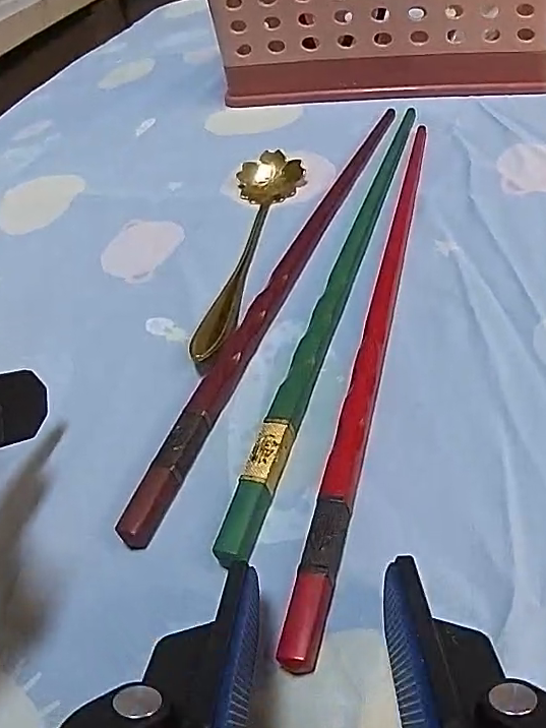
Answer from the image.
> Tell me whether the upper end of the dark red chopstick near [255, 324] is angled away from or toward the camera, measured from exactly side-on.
away
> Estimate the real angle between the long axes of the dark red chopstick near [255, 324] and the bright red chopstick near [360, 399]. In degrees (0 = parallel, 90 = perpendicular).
7°
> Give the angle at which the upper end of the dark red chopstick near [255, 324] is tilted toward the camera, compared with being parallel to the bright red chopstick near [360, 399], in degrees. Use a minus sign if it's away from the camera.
4
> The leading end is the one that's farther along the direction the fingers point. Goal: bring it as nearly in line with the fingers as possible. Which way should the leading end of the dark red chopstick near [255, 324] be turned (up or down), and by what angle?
turn it 38° down
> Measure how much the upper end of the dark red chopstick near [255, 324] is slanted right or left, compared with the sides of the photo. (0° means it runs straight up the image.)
31° right
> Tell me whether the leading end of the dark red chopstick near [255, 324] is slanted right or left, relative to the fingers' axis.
right
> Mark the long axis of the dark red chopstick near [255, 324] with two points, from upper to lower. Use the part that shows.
[392, 110] and [127, 546]
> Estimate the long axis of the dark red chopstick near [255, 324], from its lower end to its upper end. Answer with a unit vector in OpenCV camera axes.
x=0.38, y=-0.69, z=0.61
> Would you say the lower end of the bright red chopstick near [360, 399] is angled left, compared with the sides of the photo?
yep
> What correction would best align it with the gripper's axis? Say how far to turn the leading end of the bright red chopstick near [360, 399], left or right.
turn it 15° left
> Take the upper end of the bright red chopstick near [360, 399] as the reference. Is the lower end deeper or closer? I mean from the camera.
closer
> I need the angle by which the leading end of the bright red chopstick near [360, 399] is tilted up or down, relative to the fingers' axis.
36° up
